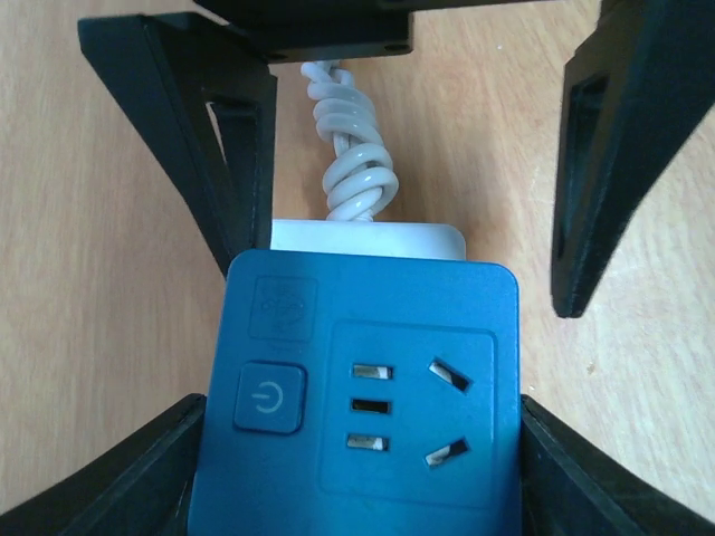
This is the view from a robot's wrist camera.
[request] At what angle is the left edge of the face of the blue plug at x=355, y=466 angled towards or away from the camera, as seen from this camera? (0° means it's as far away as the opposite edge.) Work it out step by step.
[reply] Normal (right, down, forward): [-0.06, -0.29, -0.96]
Result: 4° away.
